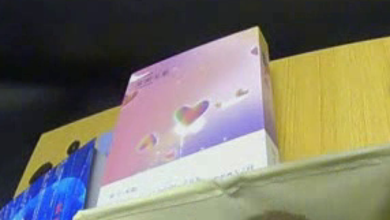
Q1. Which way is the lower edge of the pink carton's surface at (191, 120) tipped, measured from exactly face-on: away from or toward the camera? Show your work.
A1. Normal (right, down, forward): (-0.52, -0.65, -0.55)
Result: Toward

